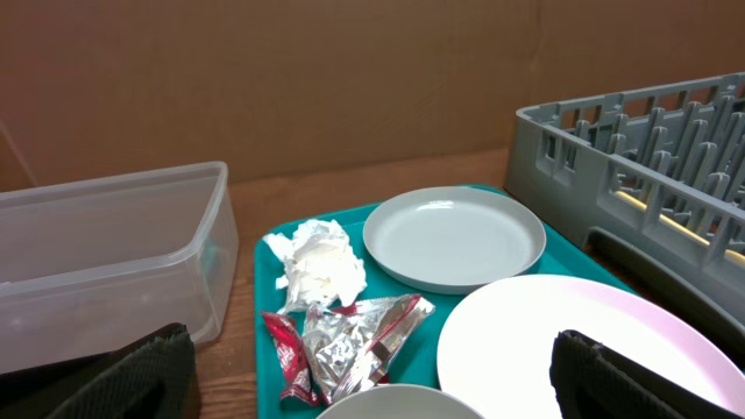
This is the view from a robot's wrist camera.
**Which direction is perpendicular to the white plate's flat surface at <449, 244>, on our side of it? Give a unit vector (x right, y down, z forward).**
x=-0.09, y=-0.85, z=-0.52

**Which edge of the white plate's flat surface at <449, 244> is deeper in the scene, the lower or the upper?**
Upper

